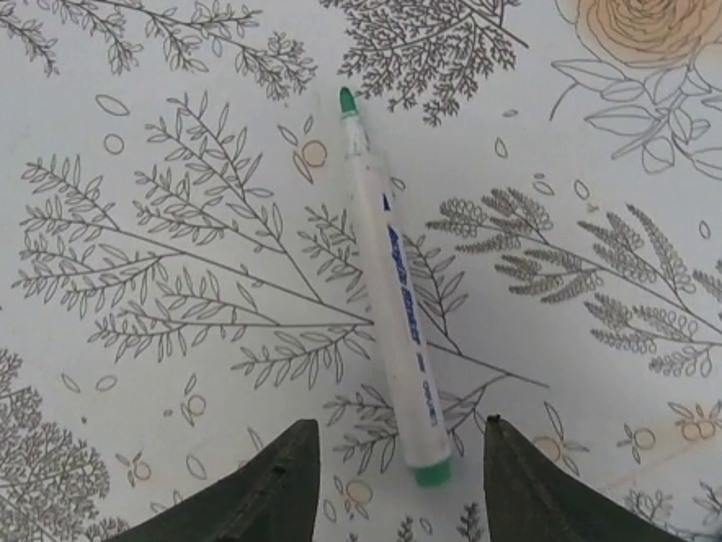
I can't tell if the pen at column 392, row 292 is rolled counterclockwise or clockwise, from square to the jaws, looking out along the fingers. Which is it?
Counterclockwise
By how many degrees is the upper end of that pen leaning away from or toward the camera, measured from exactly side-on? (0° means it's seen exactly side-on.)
0°
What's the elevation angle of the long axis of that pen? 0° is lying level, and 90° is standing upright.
2°
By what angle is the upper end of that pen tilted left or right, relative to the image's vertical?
13° left
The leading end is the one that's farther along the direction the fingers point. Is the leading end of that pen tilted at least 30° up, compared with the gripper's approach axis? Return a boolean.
True
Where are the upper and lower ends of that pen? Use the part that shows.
column 346, row 88 and column 435, row 485
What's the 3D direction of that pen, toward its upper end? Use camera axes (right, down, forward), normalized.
x=-0.22, y=-0.97, z=0.04
